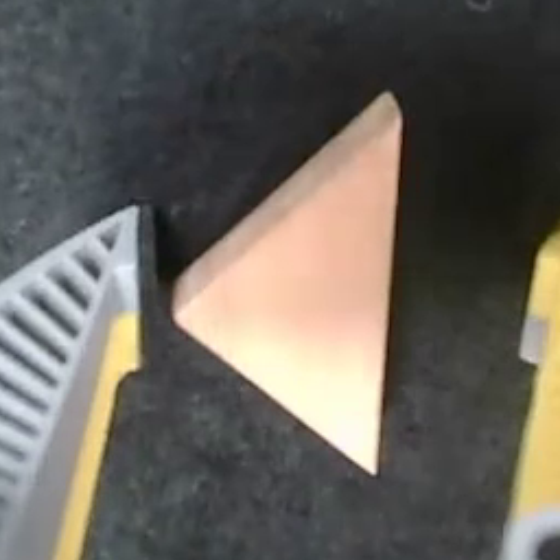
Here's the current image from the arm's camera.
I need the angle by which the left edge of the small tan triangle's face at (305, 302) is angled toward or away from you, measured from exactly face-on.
Toward by 12 degrees.

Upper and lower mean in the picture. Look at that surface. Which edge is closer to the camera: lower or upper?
Upper.

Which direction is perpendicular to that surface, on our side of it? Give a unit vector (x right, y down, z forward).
(0.14, 0.59, -0.79)

